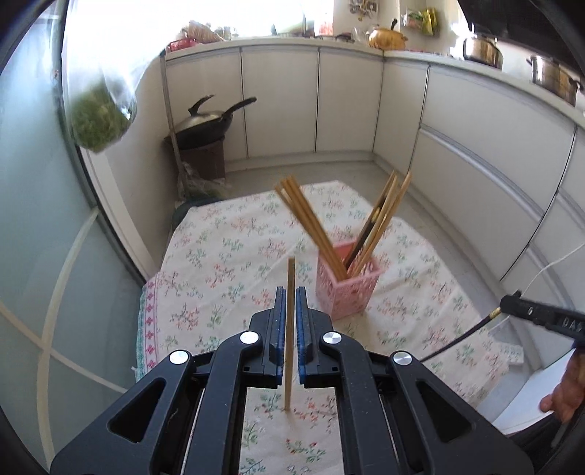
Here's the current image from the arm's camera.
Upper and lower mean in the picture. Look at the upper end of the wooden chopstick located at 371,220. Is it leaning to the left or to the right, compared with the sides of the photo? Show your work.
Ends: upper 395,171; lower 345,268
Result: Right

